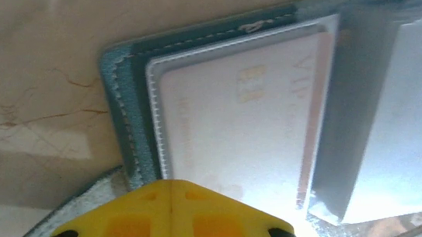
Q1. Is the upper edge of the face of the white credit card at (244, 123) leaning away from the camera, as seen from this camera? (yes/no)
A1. No

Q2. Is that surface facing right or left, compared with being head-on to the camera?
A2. Right

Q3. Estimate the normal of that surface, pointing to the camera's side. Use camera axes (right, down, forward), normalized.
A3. (0.41, 0.51, -0.75)

